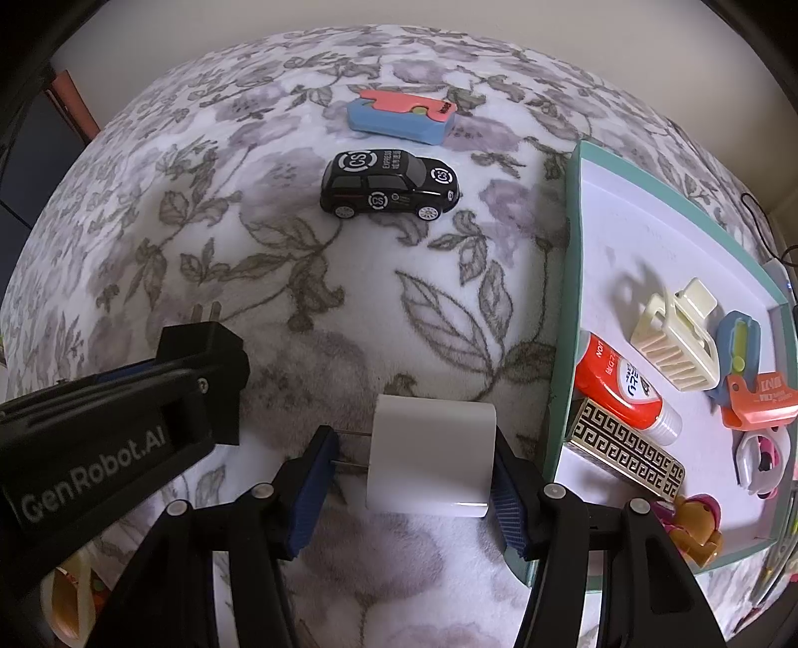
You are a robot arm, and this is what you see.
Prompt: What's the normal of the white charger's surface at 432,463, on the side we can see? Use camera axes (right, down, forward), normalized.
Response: [-0.10, -0.31, -0.95]

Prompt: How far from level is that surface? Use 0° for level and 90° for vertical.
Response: 4 deg

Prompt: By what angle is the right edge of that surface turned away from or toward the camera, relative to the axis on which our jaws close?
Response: 5 deg toward

